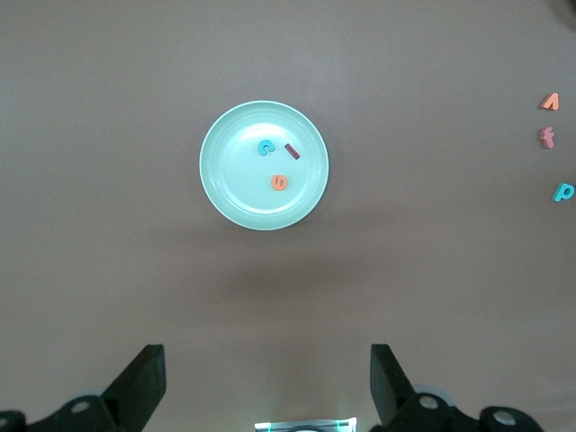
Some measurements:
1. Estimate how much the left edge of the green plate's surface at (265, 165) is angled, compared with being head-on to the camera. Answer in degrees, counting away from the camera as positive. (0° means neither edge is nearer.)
3
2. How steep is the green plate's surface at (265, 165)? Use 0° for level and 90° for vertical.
1°
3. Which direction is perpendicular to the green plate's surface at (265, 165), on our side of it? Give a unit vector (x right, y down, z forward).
x=0.01, y=0.22, z=-0.98
